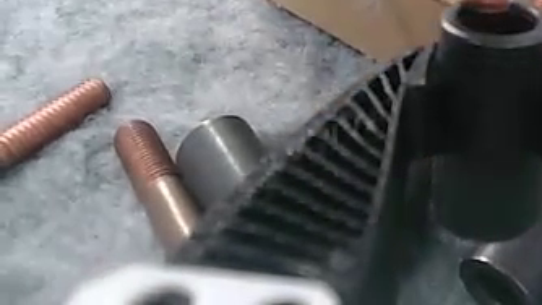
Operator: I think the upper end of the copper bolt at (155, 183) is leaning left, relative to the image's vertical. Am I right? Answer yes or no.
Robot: Yes.
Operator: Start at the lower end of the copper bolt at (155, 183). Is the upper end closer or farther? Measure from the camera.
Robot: Farther.
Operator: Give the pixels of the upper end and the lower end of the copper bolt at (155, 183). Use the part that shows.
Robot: (127, 122) and (184, 244)
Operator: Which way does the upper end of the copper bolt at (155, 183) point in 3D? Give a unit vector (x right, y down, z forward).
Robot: x=-0.41, y=-0.62, z=0.67
